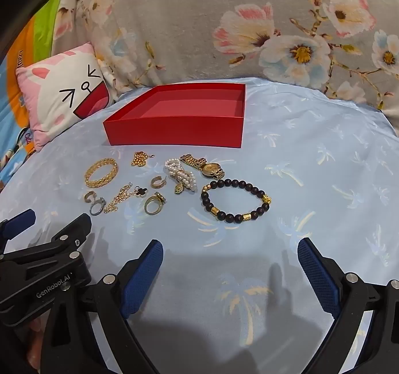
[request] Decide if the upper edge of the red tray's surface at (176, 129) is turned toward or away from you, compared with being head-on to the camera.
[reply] Toward me
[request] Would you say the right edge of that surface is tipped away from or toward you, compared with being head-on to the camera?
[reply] Toward me
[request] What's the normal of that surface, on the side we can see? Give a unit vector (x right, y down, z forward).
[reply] x=-0.15, y=0.73, z=-0.67
